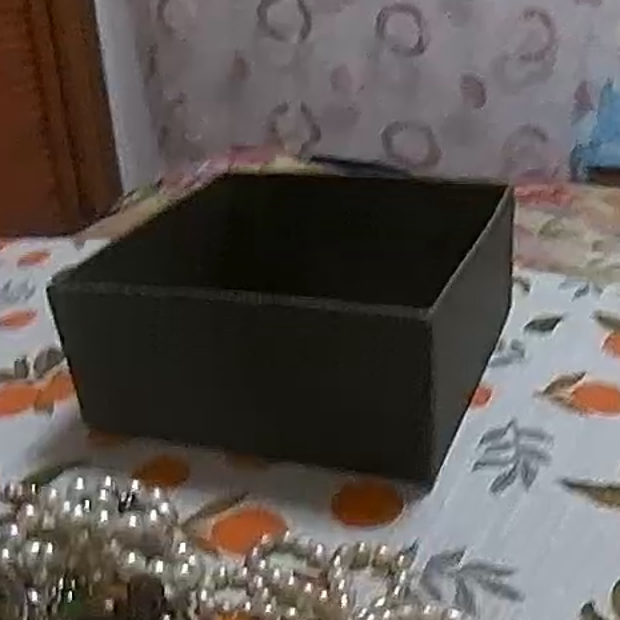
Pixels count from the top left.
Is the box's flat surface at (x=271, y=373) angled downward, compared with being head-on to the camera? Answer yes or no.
Yes
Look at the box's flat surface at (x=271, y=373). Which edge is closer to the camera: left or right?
The right edge
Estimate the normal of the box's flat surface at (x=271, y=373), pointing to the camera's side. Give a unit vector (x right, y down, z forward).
[-0.37, 0.44, -0.81]
